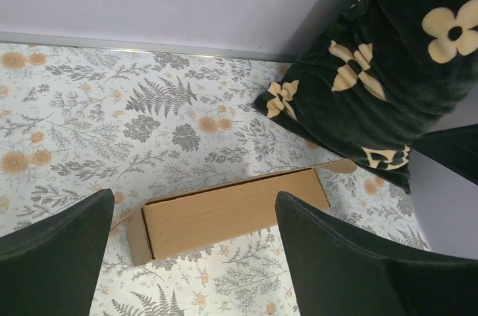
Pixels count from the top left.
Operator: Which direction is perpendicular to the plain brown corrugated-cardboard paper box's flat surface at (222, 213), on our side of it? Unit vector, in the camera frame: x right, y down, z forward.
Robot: x=0.45, y=-0.28, z=-0.85
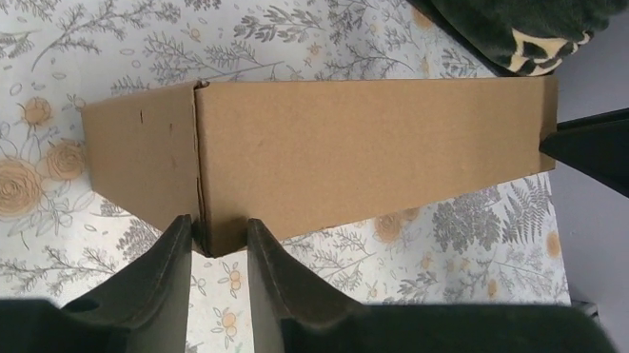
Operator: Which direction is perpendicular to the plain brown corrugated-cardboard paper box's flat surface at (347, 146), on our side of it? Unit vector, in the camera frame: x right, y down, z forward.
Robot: x=0.65, y=0.08, z=-0.76
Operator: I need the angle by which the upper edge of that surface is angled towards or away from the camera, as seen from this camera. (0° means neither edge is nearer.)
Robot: 2 degrees towards the camera
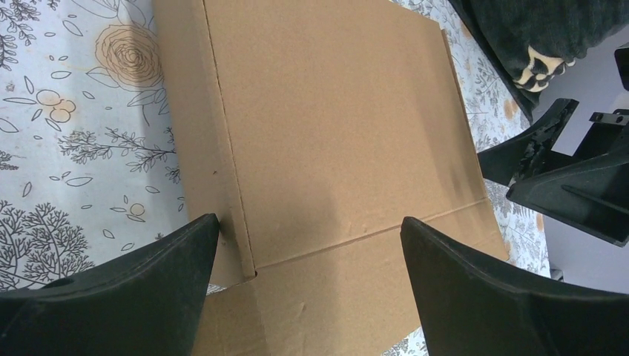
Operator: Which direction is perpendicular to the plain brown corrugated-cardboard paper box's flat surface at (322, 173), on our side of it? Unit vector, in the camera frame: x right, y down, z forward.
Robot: x=0.61, y=-0.20, z=-0.77
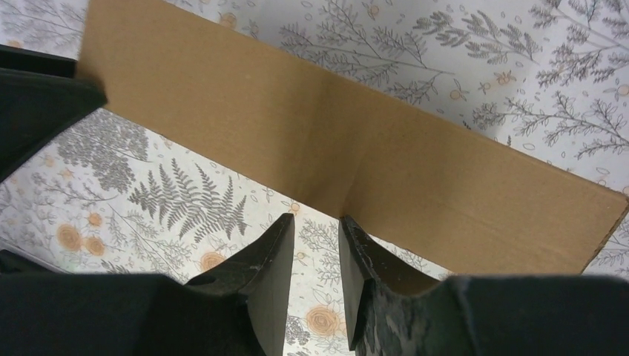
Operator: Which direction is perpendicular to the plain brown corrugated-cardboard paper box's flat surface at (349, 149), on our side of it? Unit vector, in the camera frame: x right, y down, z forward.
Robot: x=-0.19, y=0.20, z=-0.96
